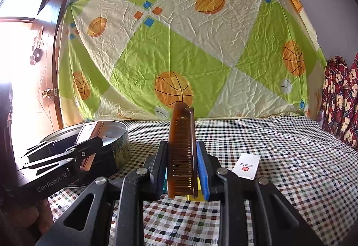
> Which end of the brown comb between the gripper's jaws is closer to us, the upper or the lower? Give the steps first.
Ends: upper <183, 101>; lower <181, 198>
Axis, lower to upper (right, down, forward): [0.03, -0.82, 0.58]
Result: lower
